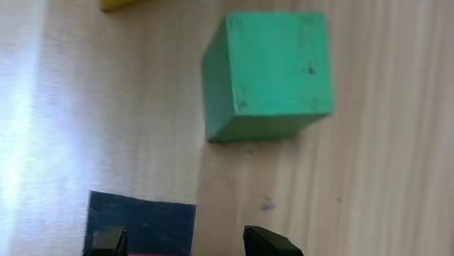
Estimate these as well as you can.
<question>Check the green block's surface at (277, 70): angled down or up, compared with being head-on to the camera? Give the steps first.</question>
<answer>Normal (right, down, forward): [0.29, -0.24, -0.92]
Result: Up.</answer>
